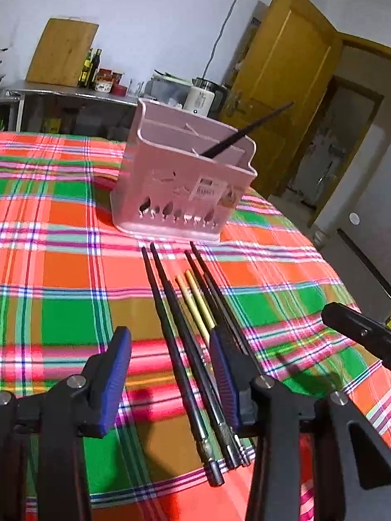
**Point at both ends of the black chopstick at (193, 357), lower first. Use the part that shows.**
(236, 467) and (151, 243)

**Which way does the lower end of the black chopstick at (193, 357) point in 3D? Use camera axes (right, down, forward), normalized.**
(0.35, 0.69, -0.63)

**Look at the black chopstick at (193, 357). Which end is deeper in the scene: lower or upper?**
upper

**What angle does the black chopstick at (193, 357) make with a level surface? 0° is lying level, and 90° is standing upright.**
2 degrees

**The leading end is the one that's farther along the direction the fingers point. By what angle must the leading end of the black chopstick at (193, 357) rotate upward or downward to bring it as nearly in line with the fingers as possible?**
turn it down by 32 degrees

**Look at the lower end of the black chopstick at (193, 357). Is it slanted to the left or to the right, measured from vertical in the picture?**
right

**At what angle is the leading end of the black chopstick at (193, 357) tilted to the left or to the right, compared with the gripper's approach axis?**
left by 19 degrees

